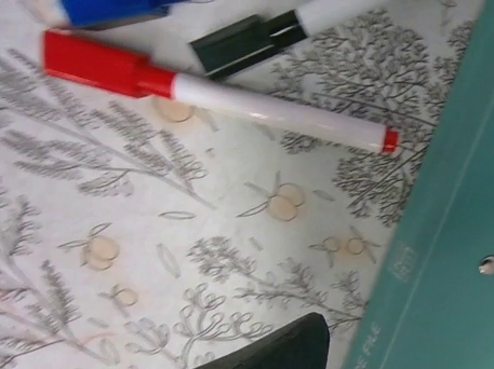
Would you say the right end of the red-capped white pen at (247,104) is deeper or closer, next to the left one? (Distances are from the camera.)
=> closer
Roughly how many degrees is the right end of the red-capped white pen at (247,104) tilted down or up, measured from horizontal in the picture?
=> down by 15°
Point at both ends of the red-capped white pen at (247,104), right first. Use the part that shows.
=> (397,143) and (43,51)
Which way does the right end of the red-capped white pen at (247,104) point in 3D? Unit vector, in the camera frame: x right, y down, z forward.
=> (0.96, 0.19, -0.18)
